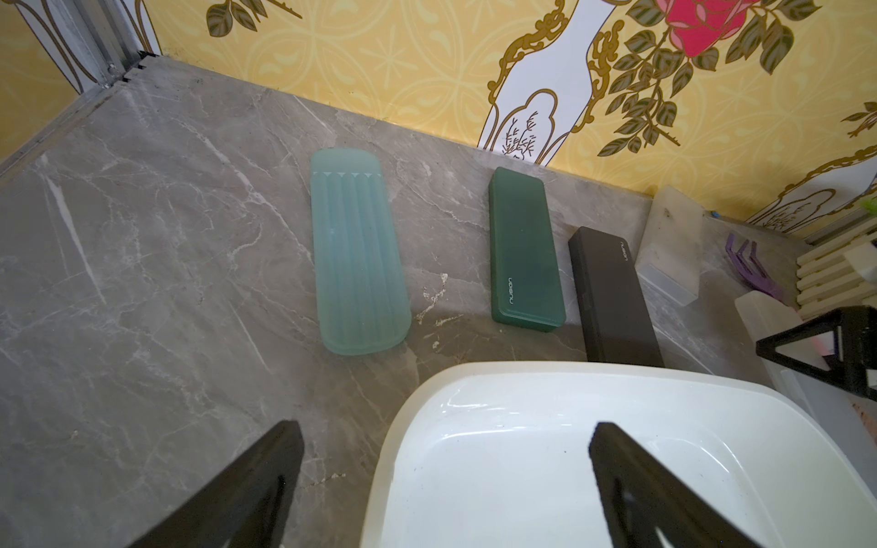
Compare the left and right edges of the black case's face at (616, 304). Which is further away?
The right edge

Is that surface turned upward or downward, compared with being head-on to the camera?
Upward

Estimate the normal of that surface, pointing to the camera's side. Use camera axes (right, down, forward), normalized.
x=0.23, y=-0.53, z=-0.82

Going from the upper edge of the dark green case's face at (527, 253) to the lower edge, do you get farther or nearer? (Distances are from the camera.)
Nearer

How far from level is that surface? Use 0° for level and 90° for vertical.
2°

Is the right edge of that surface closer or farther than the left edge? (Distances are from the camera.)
Farther

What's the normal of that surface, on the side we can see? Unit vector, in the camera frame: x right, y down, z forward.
x=0.24, y=-0.51, z=-0.83

